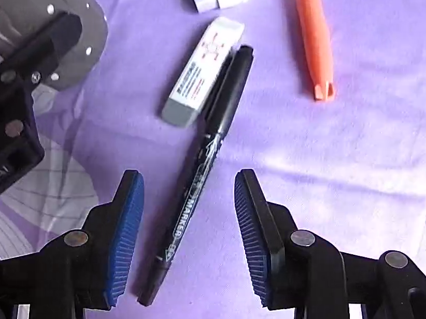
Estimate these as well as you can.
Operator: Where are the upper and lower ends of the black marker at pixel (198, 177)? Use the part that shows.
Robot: (247, 46) and (144, 305)
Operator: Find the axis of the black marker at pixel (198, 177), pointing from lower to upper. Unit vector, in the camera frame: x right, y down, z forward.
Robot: (0.36, -0.93, 0.01)
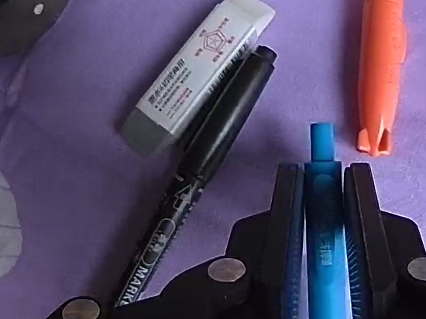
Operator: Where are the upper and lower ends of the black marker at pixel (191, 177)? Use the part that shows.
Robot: (265, 46) and (121, 308)
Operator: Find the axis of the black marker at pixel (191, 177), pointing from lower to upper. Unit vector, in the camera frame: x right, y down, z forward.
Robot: (0.49, -0.87, 0.00)
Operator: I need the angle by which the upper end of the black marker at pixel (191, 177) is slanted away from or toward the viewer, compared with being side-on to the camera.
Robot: 4° toward
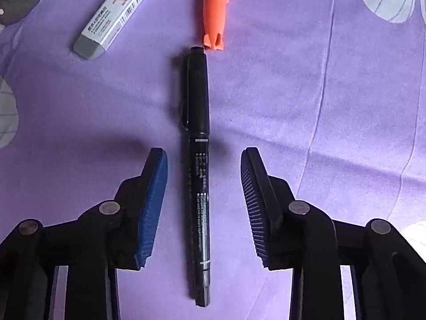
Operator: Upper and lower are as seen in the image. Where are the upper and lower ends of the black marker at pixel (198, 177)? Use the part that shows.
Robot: (195, 46) and (203, 306)
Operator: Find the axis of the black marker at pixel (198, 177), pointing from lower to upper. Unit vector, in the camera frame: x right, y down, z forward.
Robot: (-0.03, -1.00, -0.03)
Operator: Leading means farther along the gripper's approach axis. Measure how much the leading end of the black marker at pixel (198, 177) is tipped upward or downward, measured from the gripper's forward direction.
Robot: 61° up
